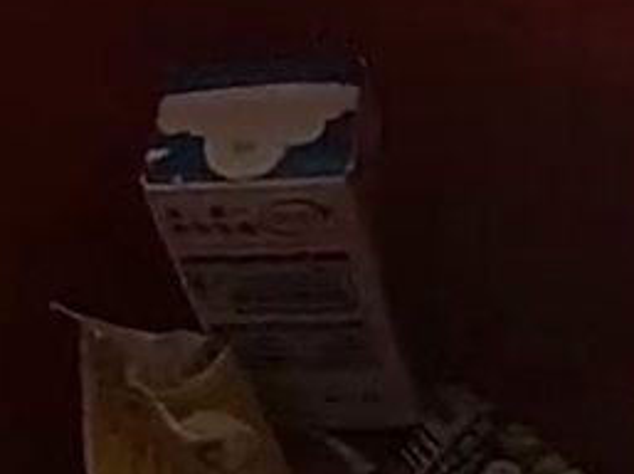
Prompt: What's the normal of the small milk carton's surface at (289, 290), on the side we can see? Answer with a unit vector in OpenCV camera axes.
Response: x=-0.11, y=0.75, z=-0.65

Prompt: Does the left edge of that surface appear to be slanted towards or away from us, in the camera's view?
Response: away from us

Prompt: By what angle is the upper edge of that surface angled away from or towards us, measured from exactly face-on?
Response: towards us by 51°

